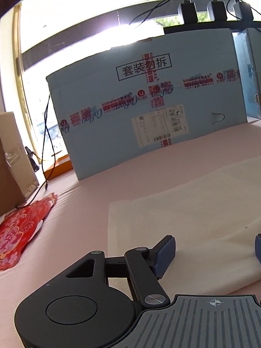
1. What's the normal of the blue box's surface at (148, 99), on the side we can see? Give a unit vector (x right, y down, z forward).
x=0.01, y=0.31, z=-0.95
